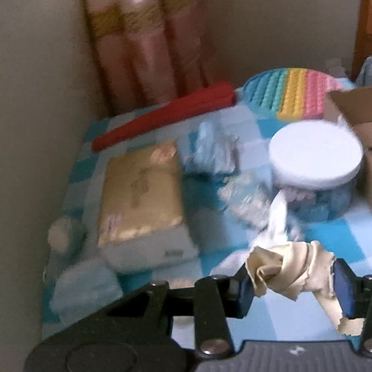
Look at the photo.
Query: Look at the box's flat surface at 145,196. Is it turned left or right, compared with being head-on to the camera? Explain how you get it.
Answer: Normal (right, down, forward): (-0.24, -0.68, -0.69)
Result: left
